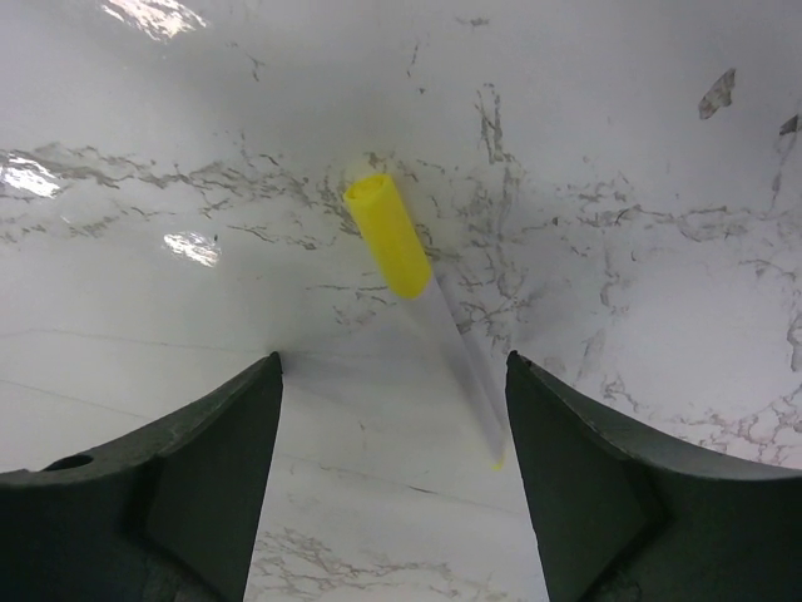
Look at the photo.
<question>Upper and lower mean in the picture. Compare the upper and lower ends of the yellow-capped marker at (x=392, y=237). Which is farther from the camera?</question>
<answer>lower</answer>
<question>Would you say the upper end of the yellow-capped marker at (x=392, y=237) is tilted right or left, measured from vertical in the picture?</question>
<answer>left</answer>
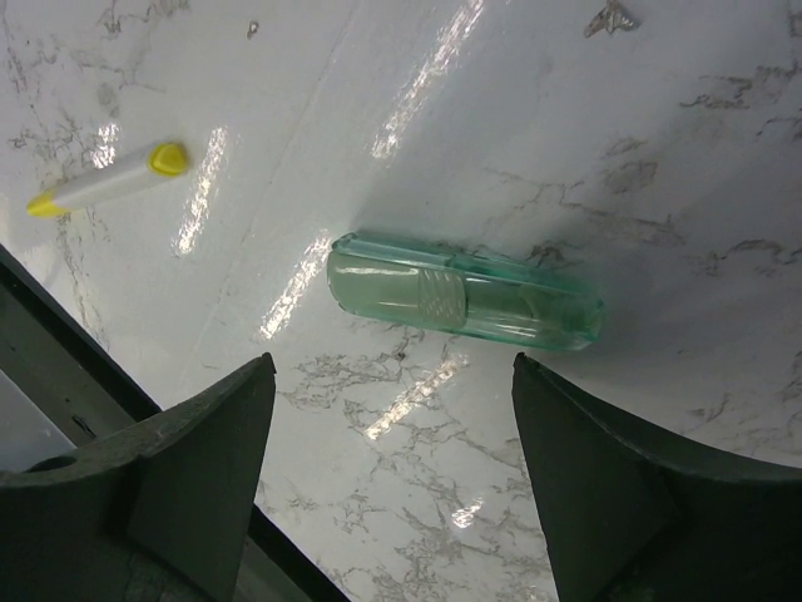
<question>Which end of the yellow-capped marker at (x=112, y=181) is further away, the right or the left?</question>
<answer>left</answer>
